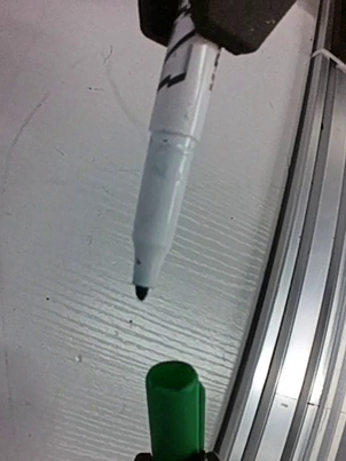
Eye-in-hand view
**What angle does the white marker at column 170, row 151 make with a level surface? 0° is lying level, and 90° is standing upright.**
25 deg

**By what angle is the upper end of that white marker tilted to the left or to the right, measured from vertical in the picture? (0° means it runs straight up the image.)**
12 deg right

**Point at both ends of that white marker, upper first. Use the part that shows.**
column 204, row 3 and column 140, row 299

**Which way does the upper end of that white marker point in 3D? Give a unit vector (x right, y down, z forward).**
(0.20, -0.97, -0.14)

